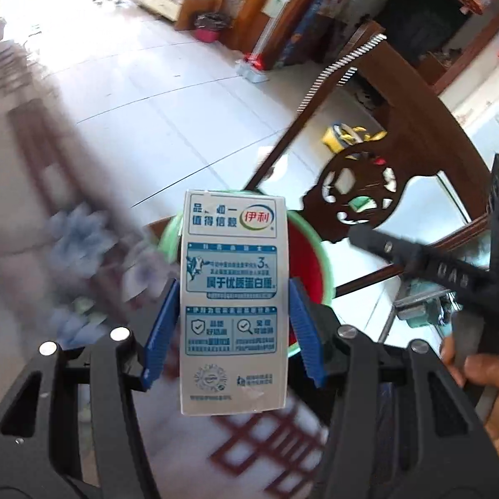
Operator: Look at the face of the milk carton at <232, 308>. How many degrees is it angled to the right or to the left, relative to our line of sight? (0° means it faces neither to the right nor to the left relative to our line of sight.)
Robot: right by 12°
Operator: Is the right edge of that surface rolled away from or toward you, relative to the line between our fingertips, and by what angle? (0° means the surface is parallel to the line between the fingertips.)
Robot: away by 12°
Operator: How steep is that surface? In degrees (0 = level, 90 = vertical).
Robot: 16°
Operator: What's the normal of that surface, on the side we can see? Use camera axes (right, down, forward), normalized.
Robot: [0.27, -0.14, -0.95]
